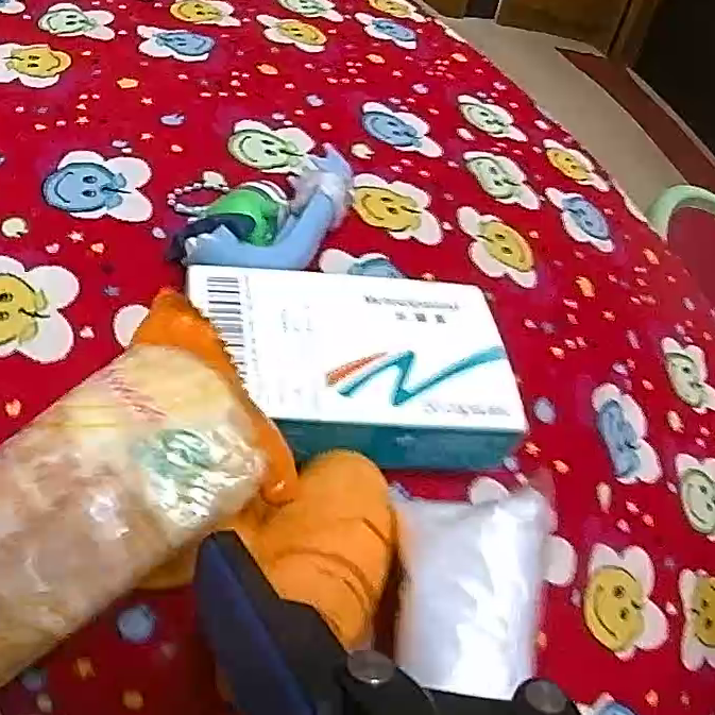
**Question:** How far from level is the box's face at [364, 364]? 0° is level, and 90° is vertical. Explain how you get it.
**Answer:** Normal (right, down, forward): (0.38, -0.60, -0.70)
Up: (0.37, -0.58, -0.73)
Result: 2 deg

